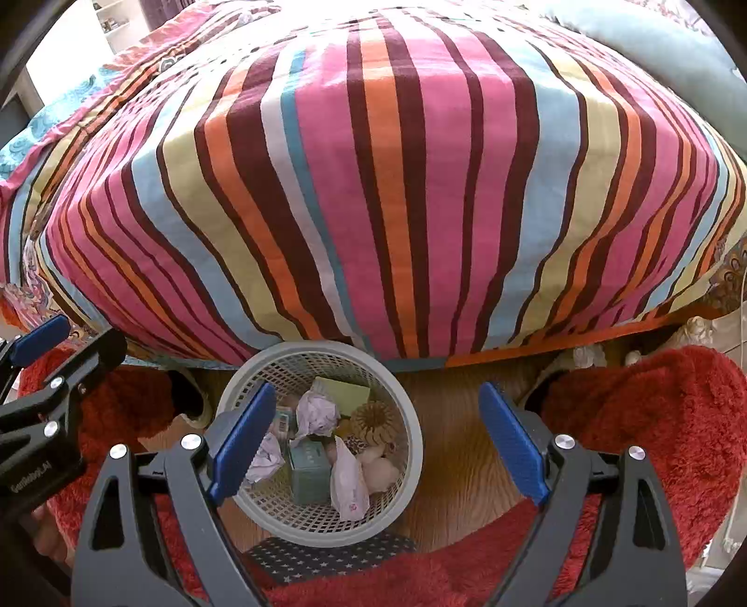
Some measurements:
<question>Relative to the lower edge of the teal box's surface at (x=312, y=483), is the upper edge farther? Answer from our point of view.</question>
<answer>No</answer>
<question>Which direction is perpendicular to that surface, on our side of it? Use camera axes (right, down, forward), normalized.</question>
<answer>(0.24, 0.21, -0.95)</answer>
